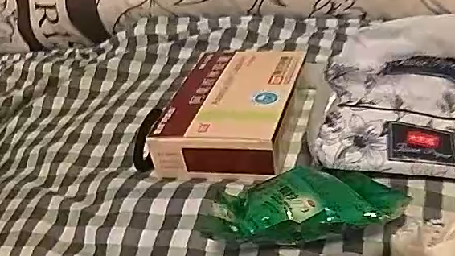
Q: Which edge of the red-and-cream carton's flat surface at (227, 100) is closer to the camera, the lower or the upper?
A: The lower edge.
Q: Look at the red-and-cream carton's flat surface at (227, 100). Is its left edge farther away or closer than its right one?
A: Farther away.
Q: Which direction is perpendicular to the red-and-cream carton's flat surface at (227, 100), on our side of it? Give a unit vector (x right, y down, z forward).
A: [-0.16, -0.80, -0.58]
